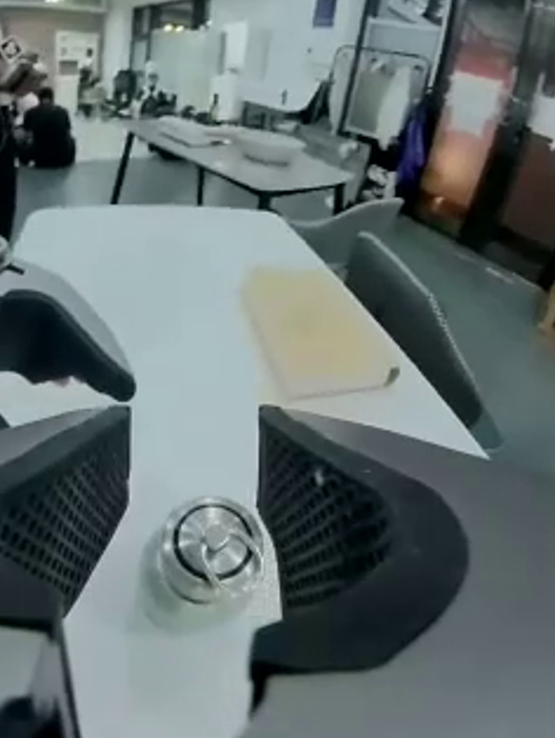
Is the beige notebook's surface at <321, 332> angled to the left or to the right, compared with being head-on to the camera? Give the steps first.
Normal (right, down, forward): x=0.28, y=-0.62, z=-0.73
Result: to the right
